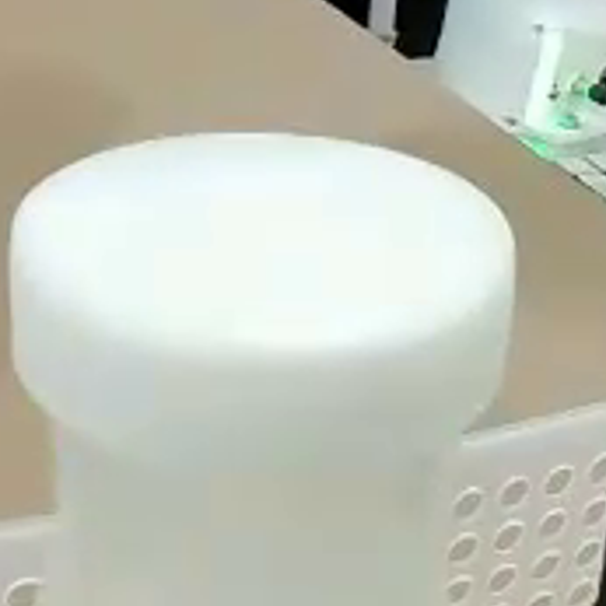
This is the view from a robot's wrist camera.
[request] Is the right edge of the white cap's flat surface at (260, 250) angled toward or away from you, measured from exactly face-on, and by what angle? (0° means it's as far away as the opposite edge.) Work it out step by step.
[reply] Normal (right, down, forward): (0.08, -0.85, -0.52)
Result: away from me by 7 degrees
